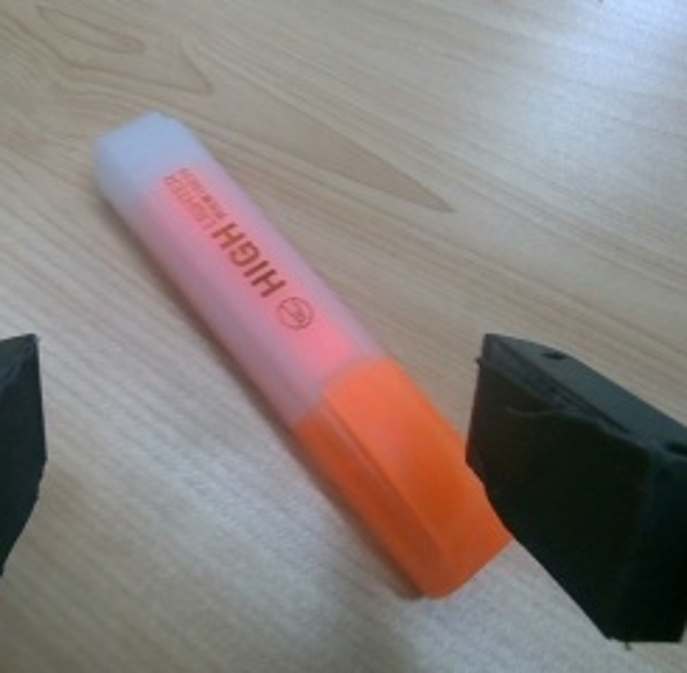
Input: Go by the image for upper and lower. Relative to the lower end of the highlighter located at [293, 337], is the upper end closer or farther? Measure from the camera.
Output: farther
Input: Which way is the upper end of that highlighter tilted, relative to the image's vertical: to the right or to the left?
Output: left
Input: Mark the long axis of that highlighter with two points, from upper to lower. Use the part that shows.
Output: [119, 121] and [481, 571]
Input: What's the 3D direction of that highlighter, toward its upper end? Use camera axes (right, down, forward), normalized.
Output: x=-0.62, y=-0.76, z=0.19
